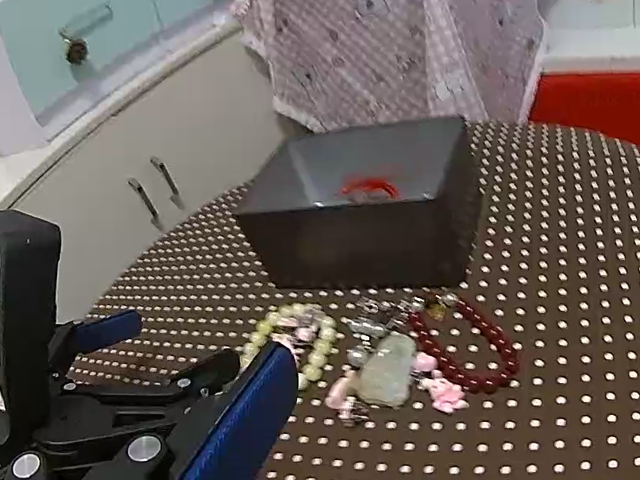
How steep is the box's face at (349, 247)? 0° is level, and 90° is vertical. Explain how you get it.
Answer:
Normal (right, down, forward): [-0.35, 0.67, -0.65]
Up: [-0.36, -0.75, -0.55]
Result: 89 degrees
